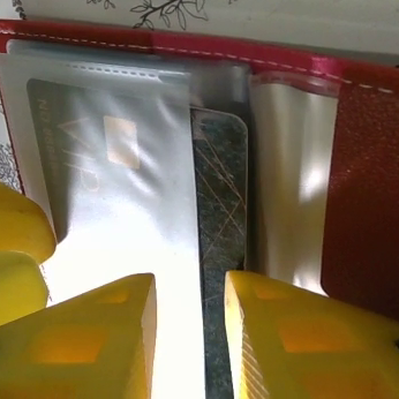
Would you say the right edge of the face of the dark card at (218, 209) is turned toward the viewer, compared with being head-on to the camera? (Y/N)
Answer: Y
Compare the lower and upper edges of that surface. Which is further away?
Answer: Lower
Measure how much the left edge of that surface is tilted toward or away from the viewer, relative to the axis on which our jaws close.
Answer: 33 deg away
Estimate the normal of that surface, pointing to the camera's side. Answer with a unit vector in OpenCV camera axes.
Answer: [-0.51, 0.48, -0.71]
